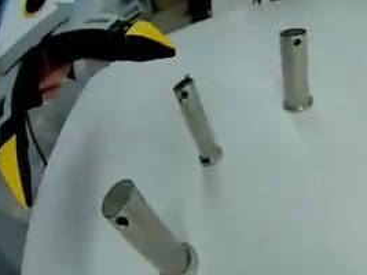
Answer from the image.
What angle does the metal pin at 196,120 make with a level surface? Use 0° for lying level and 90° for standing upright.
88 degrees
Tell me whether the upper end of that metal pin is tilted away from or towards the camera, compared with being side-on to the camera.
towards
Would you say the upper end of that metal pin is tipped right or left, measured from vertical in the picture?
left
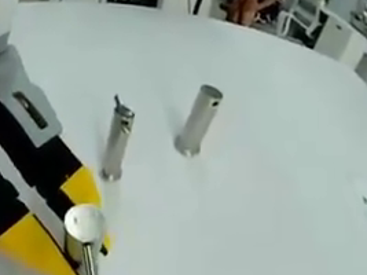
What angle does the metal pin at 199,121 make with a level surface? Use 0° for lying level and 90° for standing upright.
89 degrees
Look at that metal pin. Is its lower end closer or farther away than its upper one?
farther away
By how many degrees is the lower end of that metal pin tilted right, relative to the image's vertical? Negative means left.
-24
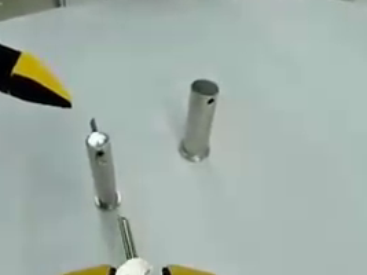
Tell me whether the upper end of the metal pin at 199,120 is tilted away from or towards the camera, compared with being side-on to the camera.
towards
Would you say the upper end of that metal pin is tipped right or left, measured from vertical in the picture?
right
